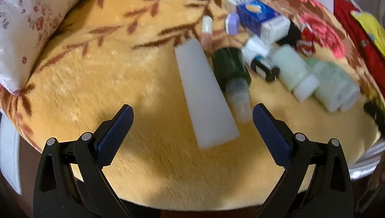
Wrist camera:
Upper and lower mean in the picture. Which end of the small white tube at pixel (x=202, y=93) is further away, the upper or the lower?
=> upper
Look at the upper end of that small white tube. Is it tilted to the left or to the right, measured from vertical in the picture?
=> left
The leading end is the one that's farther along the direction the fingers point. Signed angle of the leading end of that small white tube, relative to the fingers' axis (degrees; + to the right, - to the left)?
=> -16
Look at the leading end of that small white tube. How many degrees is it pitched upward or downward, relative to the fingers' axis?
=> up by 33 degrees
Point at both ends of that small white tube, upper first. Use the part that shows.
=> (x=186, y=41) and (x=219, y=144)
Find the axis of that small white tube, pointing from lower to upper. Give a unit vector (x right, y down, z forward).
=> [-0.23, -0.88, 0.41]
